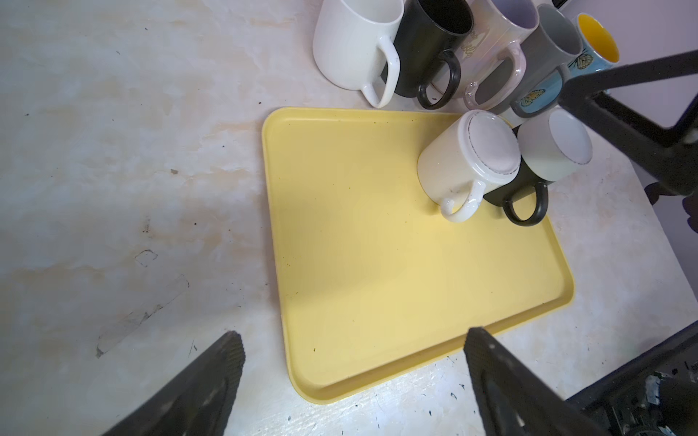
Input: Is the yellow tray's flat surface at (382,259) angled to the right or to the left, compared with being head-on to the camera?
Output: Right.
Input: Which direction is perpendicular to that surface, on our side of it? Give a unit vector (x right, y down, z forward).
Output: (0.30, -0.26, -0.92)
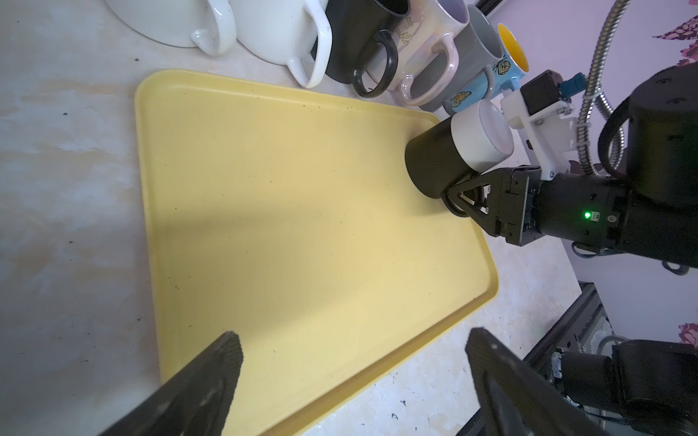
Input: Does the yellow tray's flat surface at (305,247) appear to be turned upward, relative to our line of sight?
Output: Yes.
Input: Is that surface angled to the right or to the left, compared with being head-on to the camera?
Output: Right.
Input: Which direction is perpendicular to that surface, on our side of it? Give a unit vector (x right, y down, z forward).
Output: (0.51, -0.27, -0.82)
